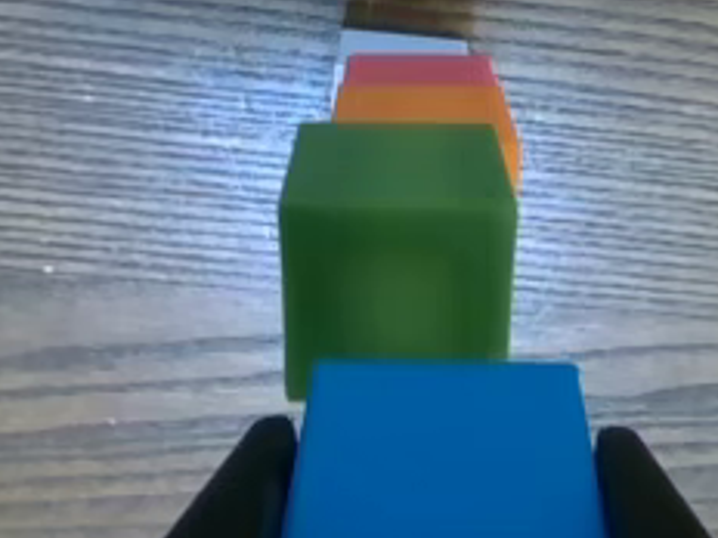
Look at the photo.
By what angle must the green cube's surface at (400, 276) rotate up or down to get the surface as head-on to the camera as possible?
Turn it 18 degrees up
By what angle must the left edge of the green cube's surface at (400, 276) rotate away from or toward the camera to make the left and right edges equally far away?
Turn it 3 degrees toward the camera
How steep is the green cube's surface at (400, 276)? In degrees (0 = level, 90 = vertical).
9 degrees
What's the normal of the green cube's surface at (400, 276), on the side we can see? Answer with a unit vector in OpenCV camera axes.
x=-0.09, y=0.31, z=-0.95
